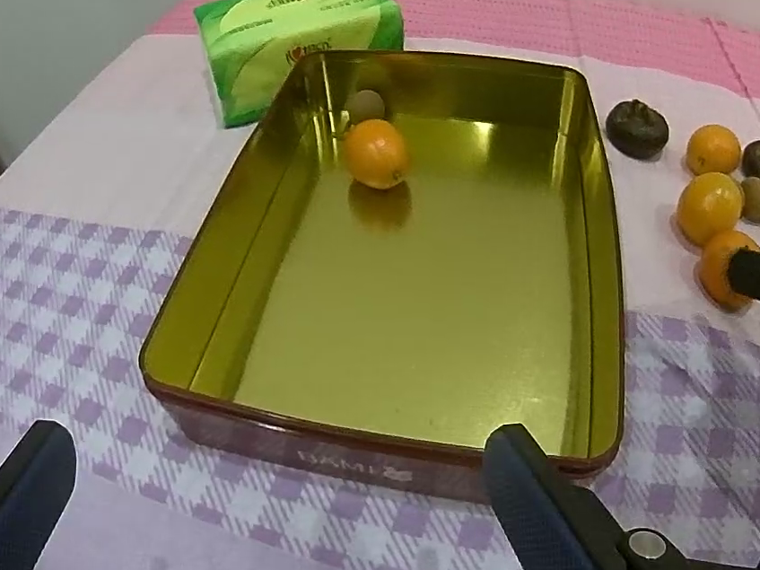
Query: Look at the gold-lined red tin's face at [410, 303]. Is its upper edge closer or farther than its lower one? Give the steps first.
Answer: Normal (right, down, forward): (-0.04, -0.60, -0.80)
Result: Farther.
